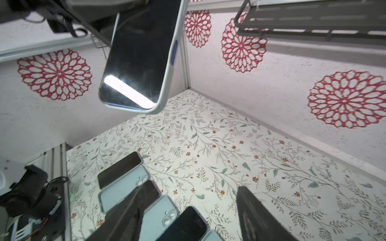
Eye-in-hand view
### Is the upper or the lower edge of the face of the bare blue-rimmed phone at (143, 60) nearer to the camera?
The lower edge

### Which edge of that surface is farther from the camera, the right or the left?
The left edge

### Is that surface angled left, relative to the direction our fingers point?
Yes

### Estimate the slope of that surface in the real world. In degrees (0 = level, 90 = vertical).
42 degrees

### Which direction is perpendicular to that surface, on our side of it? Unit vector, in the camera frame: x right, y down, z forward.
(-0.30, -0.16, -0.94)

